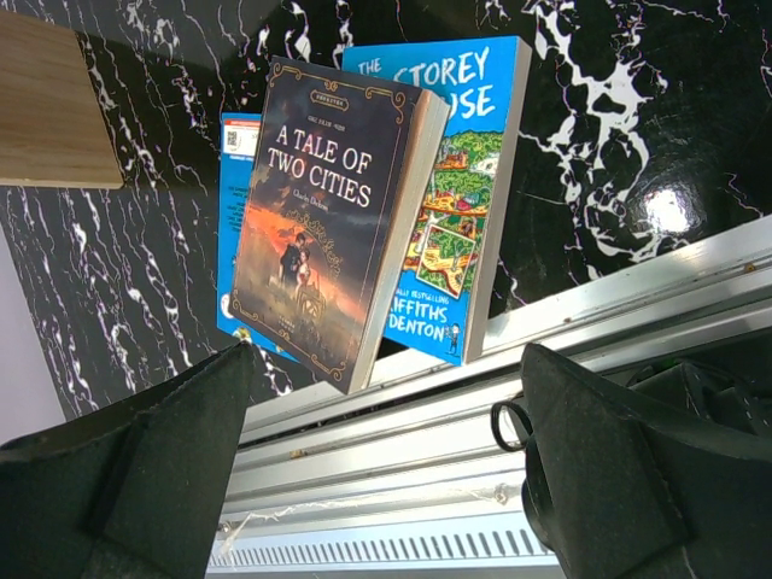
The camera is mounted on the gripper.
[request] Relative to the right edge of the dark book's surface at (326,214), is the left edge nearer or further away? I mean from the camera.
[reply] further away
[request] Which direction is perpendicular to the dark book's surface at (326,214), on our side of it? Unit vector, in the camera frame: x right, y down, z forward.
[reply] (-0.63, 0.12, -0.77)
